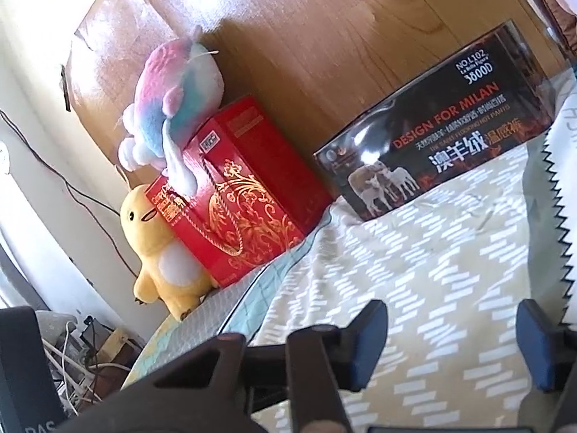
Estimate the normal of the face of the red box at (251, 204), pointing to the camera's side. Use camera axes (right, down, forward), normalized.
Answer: [-0.42, 0.50, -0.76]
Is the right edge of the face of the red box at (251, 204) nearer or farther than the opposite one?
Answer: nearer
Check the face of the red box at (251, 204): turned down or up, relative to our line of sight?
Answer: down
